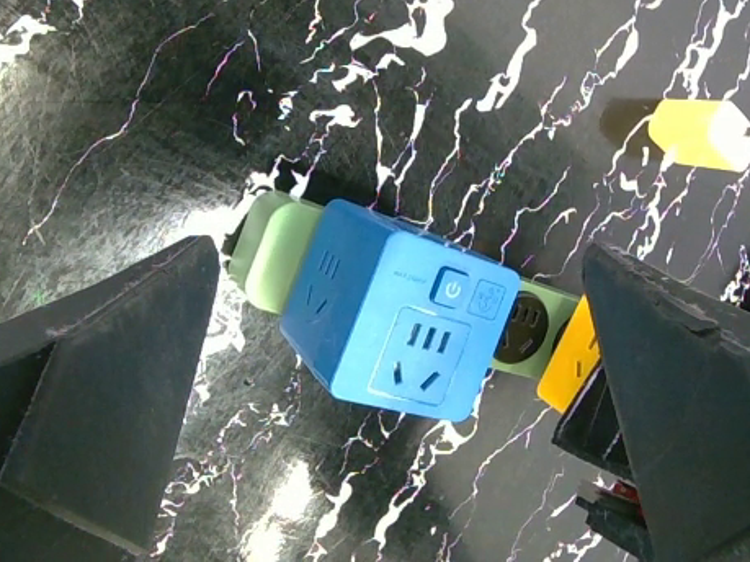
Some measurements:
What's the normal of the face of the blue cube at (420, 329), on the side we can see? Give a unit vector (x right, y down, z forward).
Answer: (0.41, 0.29, -0.87)
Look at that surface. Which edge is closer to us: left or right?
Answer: Left.
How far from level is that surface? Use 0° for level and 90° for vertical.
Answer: 1 degree.
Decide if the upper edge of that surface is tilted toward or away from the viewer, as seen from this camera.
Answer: Toward.
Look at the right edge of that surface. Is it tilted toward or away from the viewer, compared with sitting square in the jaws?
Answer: Away.
